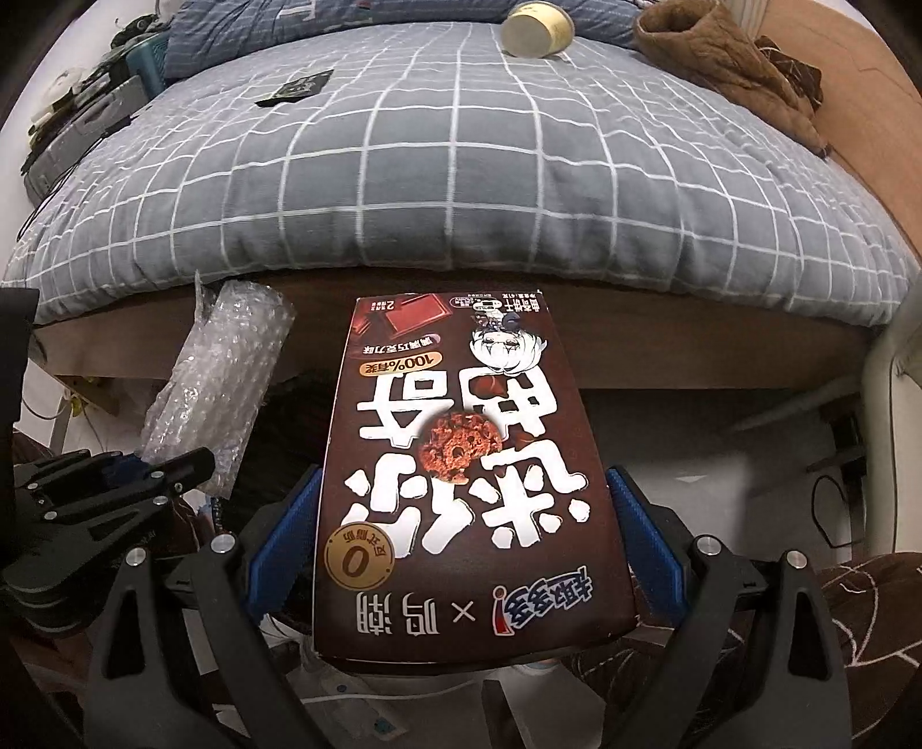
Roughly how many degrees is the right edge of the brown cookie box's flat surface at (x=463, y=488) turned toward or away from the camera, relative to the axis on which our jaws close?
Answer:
1 degree away.
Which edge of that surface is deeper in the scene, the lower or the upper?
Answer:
Upper.
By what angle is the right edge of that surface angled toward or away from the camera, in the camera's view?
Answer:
0 degrees.
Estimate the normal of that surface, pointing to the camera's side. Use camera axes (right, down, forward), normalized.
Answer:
(0.00, -0.67, -0.74)
